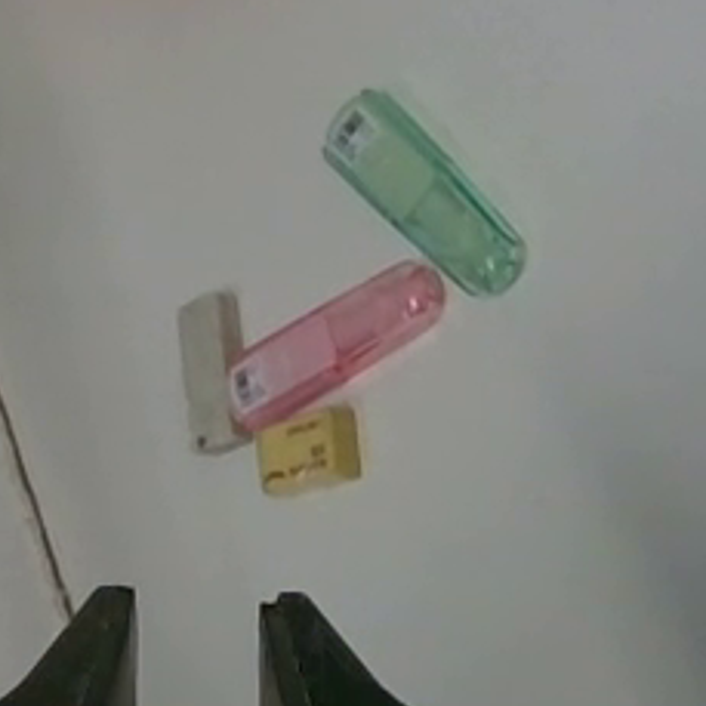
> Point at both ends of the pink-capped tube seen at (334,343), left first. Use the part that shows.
(228,407) and (442,278)
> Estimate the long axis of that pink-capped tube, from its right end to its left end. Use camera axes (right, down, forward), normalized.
(-0.78, 0.46, 0.43)
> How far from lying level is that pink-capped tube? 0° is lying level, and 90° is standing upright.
6°
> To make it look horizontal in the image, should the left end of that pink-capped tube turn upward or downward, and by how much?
turn it 31° upward
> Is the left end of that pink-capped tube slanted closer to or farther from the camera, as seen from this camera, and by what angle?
26° farther from the camera
